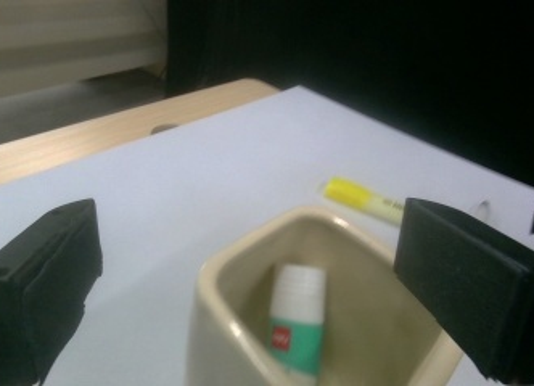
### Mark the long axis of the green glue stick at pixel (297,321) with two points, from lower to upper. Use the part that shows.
(297,383) and (296,265)

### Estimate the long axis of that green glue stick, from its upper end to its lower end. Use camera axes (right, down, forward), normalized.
[-0.01, 0.97, -0.26]

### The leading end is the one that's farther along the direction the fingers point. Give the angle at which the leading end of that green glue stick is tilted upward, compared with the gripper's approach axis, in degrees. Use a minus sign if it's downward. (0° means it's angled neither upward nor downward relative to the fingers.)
58

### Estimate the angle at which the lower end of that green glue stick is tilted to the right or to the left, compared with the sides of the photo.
1° right.

